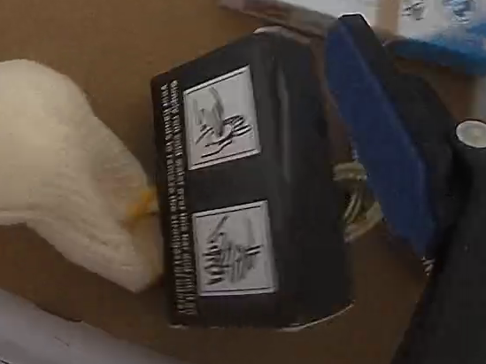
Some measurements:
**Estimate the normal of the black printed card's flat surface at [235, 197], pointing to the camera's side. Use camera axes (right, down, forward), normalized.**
x=-0.63, y=0.02, z=-0.78

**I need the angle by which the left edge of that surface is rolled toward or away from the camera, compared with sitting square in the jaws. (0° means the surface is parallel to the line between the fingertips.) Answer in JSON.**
{"direction": "away", "degrees": 49}

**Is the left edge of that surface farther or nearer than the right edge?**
farther

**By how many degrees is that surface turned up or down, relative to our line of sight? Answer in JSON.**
{"direction": "down", "degrees": 3}

